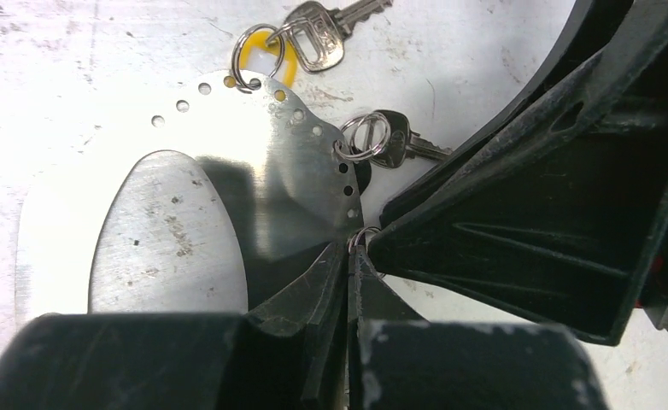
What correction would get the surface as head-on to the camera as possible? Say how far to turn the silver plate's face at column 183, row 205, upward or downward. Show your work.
Normal (right, down, forward): x=0.32, y=0.08, z=-0.95
Result: Turn it 4 degrees upward.
